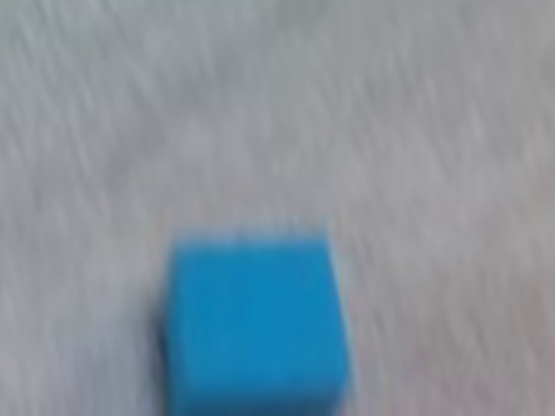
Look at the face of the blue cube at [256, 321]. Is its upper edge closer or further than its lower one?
further
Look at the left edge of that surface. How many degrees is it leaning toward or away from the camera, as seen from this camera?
toward by 4°
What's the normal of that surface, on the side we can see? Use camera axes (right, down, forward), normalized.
x=0.07, y=-0.45, z=-0.89
